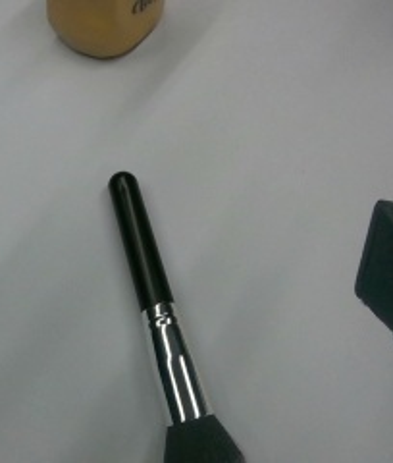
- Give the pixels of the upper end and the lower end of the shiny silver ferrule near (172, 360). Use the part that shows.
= (157, 304) and (188, 420)
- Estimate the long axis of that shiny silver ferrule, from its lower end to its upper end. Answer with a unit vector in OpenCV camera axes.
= x=-0.30, y=-0.86, z=0.42
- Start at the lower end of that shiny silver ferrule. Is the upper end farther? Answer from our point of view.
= Yes.
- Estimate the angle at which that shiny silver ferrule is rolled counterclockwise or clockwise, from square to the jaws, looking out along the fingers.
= 19 degrees CCW.
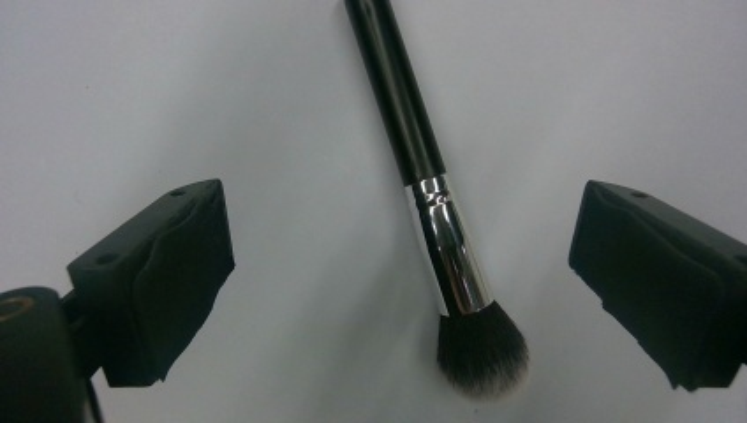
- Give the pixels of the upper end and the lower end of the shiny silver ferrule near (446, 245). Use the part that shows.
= (424, 180) and (468, 313)
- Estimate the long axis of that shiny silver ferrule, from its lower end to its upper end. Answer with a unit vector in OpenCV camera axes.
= x=-0.31, y=-0.95, z=0.02
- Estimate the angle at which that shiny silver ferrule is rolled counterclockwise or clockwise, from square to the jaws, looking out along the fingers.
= 19 degrees CCW.
